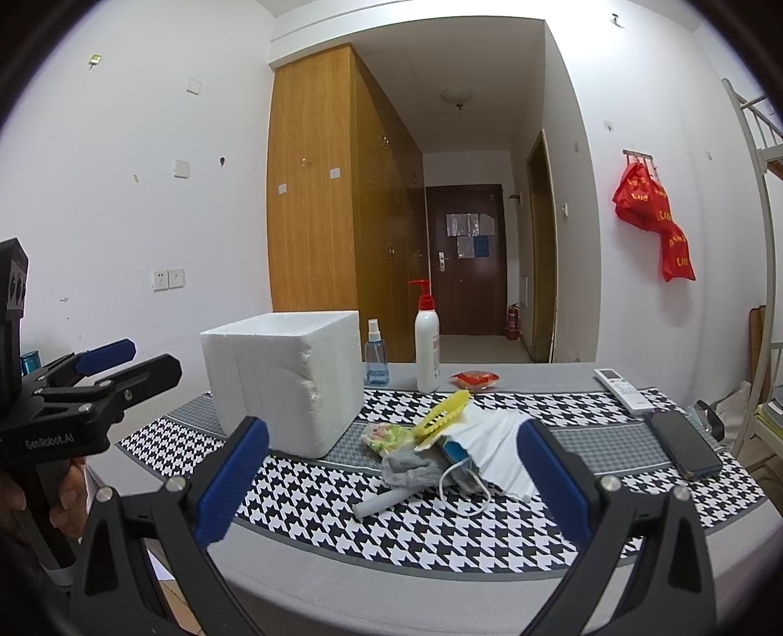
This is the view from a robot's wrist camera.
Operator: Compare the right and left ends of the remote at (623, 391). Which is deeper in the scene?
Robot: left
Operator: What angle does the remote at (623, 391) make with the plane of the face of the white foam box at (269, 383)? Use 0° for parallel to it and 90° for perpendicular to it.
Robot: 88°
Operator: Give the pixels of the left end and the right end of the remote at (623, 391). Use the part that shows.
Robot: (596, 367) and (649, 417)
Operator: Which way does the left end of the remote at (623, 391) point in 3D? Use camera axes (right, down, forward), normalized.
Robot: (0.22, -0.19, 0.96)
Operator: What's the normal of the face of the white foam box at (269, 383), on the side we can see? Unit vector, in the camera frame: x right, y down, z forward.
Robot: (-0.22, 0.16, -0.96)
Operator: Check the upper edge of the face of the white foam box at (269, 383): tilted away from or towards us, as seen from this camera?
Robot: towards
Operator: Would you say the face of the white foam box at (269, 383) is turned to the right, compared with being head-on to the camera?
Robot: no
